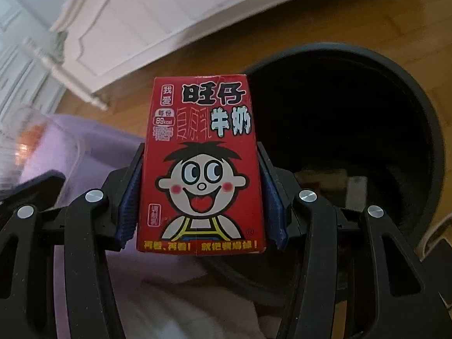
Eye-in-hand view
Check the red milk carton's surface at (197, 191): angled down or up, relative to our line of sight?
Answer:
up
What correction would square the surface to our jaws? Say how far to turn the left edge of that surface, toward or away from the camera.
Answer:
turn it 3° toward the camera
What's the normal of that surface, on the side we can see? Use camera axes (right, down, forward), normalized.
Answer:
x=0.06, y=-0.26, z=-0.96
